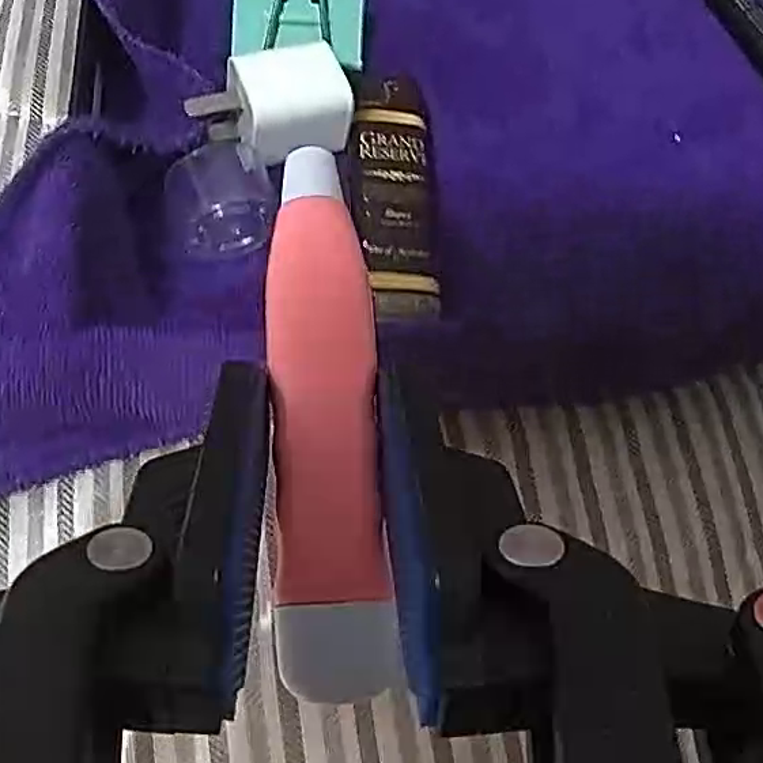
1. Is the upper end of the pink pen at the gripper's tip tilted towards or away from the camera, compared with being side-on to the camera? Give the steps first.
Ends: upper (311, 147); lower (340, 702)
Axis, lower to upper (right, down, forward): x=-0.08, y=-0.95, z=0.30
Result: away
